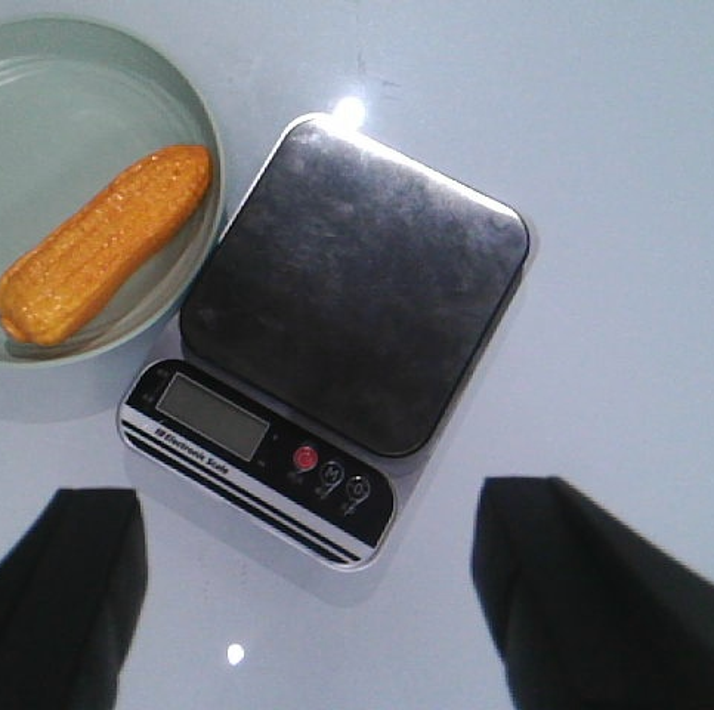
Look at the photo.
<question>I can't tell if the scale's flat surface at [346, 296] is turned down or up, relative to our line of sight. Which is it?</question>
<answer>up</answer>
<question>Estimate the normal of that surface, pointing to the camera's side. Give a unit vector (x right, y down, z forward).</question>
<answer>(0.05, -0.19, -0.98)</answer>
